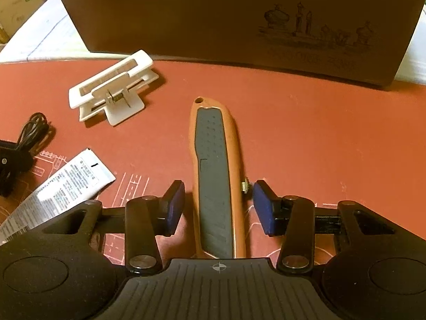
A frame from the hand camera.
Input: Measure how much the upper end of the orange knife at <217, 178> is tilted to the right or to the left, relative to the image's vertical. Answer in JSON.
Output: {"direction": "left", "degrees": 5}
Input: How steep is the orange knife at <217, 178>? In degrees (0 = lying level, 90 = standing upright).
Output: 1°
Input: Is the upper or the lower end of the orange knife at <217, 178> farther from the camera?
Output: The upper end
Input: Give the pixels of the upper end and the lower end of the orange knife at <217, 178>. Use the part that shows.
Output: <210, 96> and <223, 260>
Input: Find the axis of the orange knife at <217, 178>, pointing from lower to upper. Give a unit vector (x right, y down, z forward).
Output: [-0.06, -0.88, 0.47]
